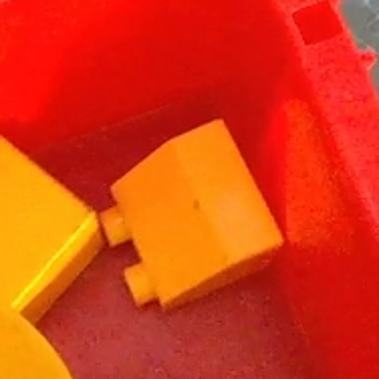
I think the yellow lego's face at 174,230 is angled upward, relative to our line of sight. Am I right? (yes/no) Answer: no
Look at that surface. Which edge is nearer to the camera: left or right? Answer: the right edge
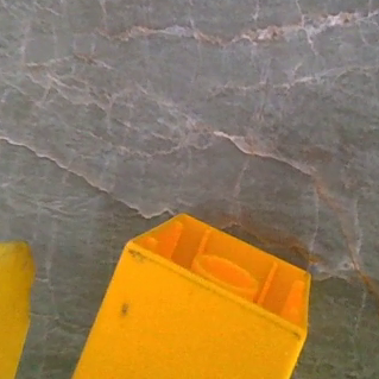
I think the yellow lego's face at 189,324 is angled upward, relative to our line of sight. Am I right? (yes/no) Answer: no
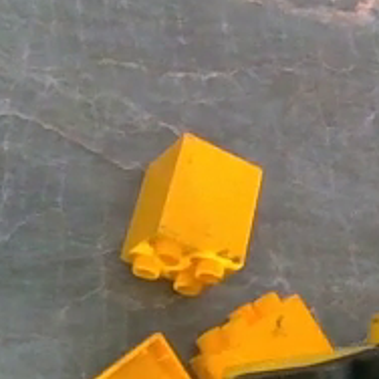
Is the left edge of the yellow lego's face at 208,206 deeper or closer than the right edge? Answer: closer
